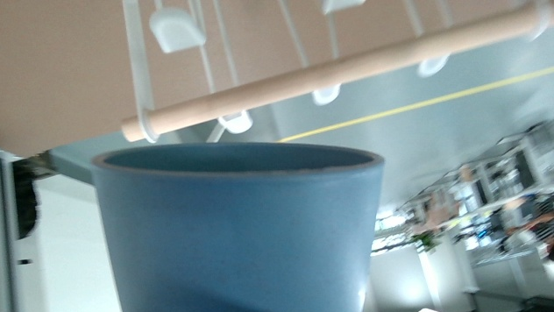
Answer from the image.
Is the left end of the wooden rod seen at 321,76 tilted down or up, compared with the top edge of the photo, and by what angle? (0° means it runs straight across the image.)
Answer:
16 degrees down
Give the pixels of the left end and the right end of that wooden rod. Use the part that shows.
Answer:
150,124 and 538,15
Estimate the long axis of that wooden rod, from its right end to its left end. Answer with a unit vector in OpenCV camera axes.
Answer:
[-0.97, 0.25, 0.05]
